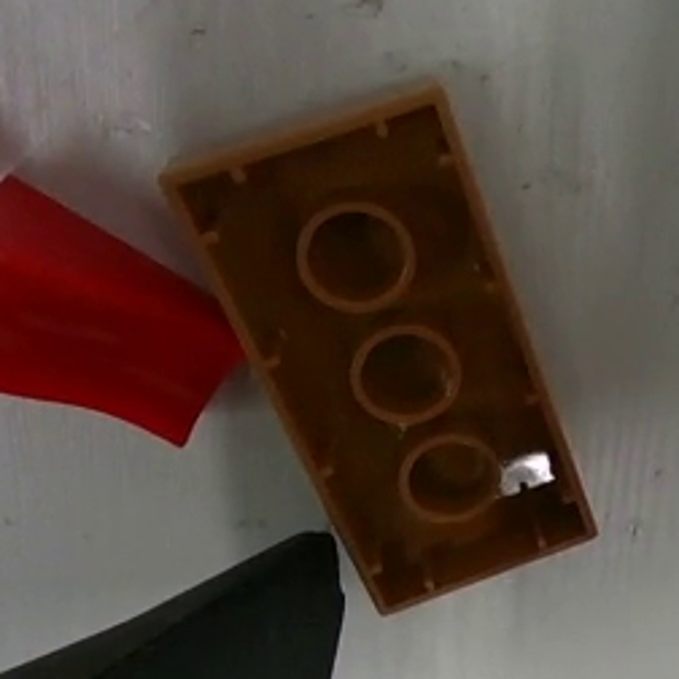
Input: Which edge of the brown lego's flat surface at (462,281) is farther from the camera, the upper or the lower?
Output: lower
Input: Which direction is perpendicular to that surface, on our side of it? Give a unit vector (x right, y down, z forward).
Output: [0.00, 0.40, -0.92]
